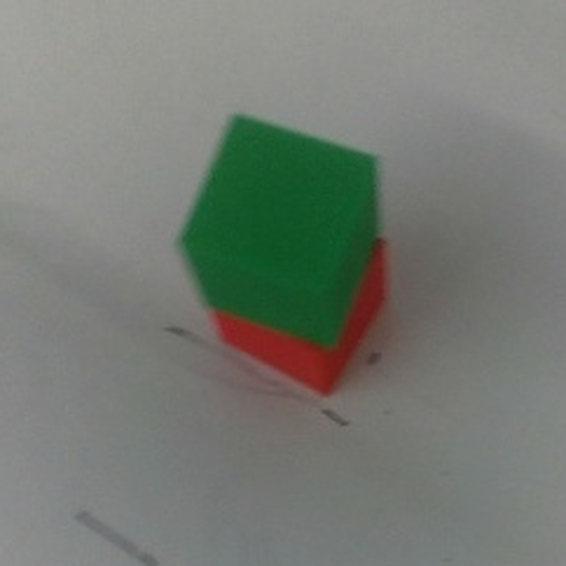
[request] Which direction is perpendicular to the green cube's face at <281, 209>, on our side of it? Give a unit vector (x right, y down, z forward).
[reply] x=-0.08, y=-0.39, z=-0.92
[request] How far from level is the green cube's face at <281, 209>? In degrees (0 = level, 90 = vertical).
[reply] 4°
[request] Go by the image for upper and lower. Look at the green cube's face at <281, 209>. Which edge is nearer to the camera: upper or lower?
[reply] Lower
